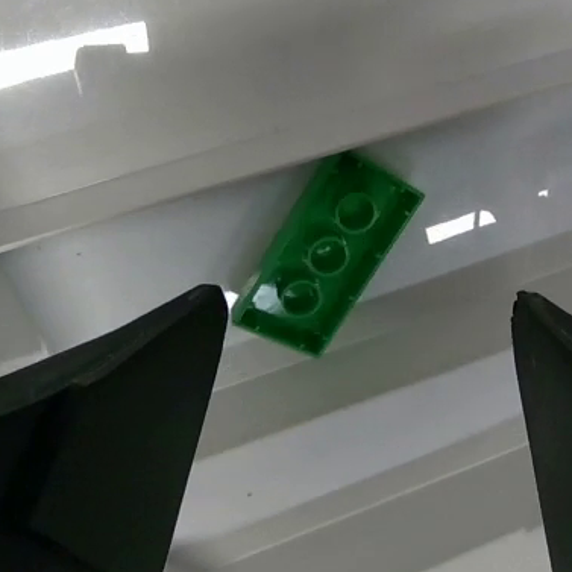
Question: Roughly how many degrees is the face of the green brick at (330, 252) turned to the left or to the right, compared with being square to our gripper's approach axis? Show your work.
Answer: Normal (right, down, forward): x=0.11, y=0.46, z=-0.88
Fingers: x=0.11, y=-0.82, z=0.56
Result: 17 degrees to the right

